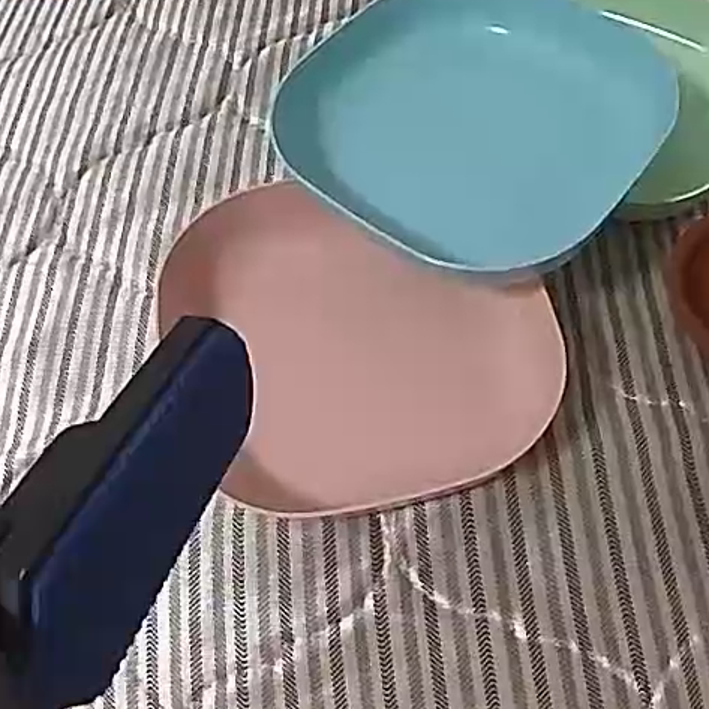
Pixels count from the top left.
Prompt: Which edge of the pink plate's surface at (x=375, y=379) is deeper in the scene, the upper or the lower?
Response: the upper edge

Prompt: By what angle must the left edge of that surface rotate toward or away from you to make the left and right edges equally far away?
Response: turn it toward me by 10°

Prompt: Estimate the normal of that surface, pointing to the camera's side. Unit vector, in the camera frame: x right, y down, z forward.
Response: (-0.18, -0.45, -0.88)

